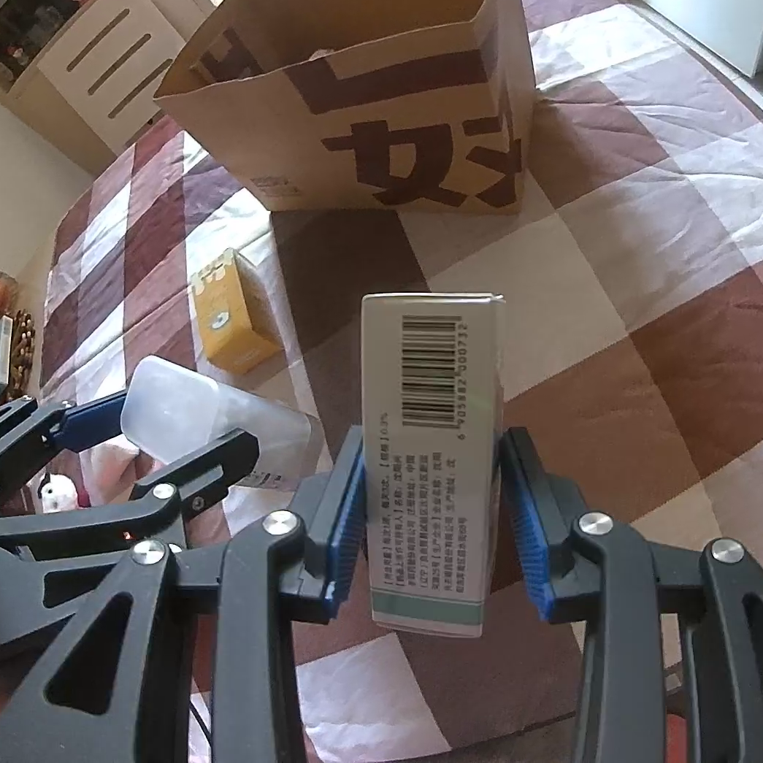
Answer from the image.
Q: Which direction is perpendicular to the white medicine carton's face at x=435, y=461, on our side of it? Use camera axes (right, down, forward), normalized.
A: [-0.33, 0.16, -0.93]
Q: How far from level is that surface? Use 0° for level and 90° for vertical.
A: 21°
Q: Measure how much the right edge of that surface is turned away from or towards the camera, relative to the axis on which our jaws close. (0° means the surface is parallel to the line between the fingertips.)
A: towards by 13°
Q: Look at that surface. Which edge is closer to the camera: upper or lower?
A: upper
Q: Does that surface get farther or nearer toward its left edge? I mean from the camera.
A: farther
